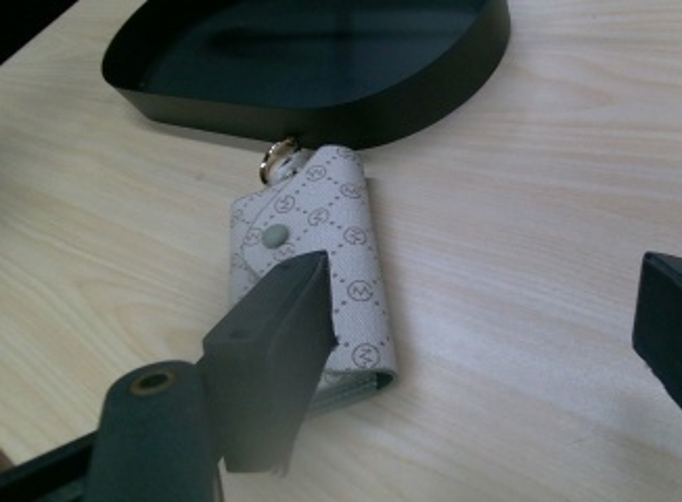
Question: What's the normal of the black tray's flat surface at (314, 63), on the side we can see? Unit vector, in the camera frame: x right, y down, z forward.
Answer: x=-0.47, y=-0.50, z=-0.73

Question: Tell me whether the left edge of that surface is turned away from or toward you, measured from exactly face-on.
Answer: away

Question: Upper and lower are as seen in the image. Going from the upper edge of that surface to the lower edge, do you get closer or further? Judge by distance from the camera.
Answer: closer

